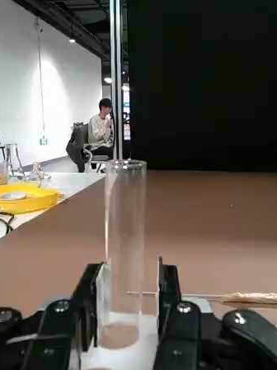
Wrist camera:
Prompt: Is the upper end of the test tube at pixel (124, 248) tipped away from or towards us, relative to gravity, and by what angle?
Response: Away by 2°.

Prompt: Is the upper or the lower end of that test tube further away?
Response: Lower.

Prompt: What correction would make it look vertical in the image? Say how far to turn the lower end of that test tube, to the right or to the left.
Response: Turn it right by 2°.

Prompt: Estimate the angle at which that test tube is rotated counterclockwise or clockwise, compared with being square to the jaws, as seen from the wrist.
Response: CW by 3°.

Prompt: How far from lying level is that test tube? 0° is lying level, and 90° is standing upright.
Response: 86°.

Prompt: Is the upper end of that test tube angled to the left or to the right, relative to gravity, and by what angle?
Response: Right by 4°.

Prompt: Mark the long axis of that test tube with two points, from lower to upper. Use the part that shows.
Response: (120, 349) and (127, 159)

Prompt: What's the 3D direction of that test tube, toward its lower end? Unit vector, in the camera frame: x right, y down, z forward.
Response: x=-0.04, y=0.99, z=0.15

